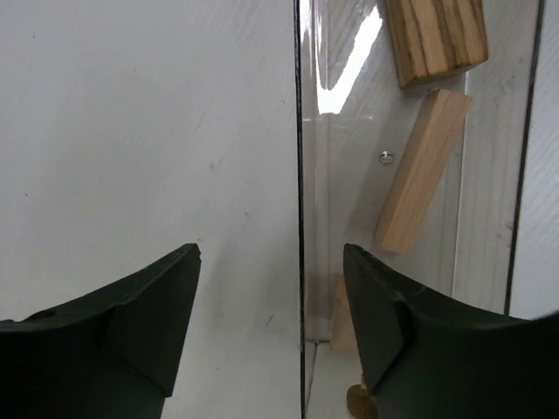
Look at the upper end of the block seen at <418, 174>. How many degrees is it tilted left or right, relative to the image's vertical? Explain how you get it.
Ends: upper <449, 91>; lower <390, 250>
Result: 20° right
